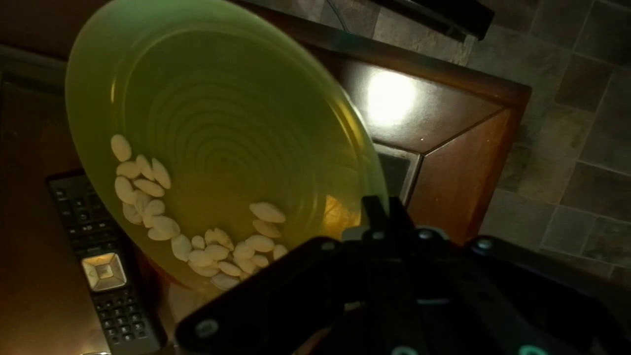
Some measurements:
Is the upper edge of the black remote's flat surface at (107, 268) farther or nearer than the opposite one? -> nearer
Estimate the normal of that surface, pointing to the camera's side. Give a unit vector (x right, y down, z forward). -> x=0.09, y=0.21, z=-0.97
